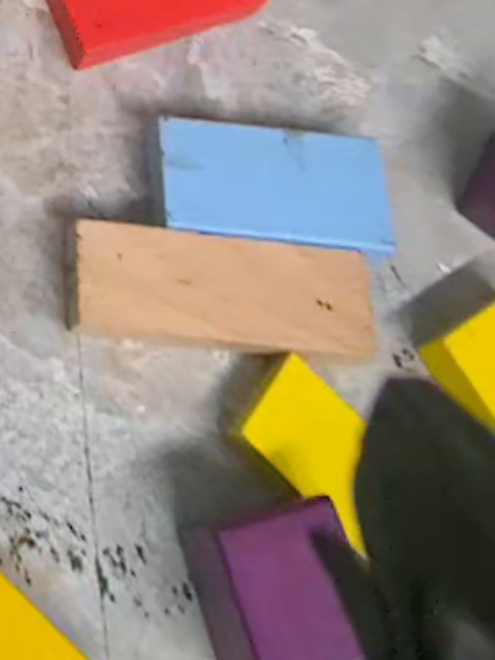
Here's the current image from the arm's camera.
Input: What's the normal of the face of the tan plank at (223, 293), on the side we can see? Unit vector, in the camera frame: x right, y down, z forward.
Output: (0.33, -0.14, -0.93)
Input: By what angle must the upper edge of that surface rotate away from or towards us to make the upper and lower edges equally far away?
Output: Turn it towards us by 10°
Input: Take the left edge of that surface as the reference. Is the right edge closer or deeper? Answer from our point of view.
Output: Deeper
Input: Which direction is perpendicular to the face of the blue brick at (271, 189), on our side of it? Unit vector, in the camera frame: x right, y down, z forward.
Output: (0.33, -0.16, -0.93)
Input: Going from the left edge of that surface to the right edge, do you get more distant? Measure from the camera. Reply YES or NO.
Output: YES
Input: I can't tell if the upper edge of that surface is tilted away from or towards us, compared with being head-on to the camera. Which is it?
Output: Away
